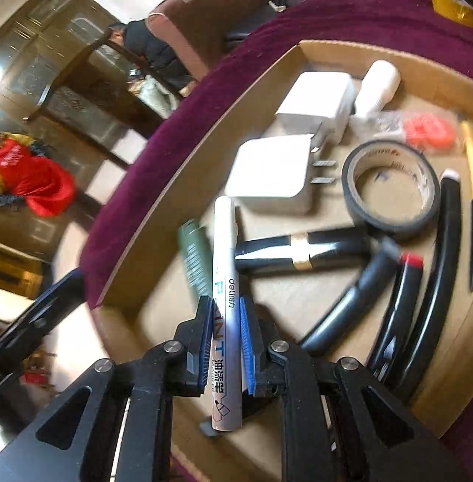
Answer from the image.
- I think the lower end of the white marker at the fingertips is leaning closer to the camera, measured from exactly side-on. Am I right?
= Yes.
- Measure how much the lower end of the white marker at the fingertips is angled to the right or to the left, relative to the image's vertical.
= 0°.
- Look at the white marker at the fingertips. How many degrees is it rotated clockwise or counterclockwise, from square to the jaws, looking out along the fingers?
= 0°.
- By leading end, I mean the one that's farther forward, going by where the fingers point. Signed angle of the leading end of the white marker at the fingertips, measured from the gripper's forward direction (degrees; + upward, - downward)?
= 49
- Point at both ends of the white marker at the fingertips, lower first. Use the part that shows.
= (226,431) and (225,196)
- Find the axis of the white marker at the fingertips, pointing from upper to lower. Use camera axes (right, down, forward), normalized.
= (0.03, 0.90, -0.44)
